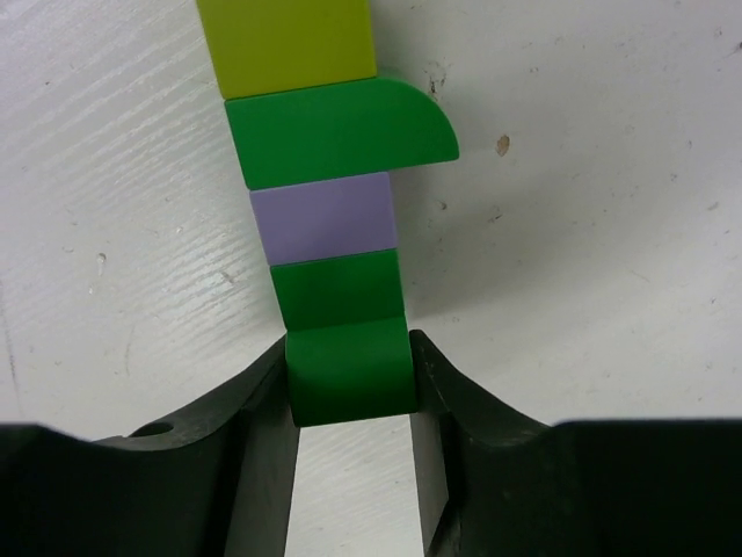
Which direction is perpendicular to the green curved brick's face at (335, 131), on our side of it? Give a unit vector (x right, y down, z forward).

x=0.09, y=0.50, z=-0.86

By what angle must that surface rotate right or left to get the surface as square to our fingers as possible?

Turn it 6° left

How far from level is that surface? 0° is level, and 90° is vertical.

2°

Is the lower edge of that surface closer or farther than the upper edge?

Farther

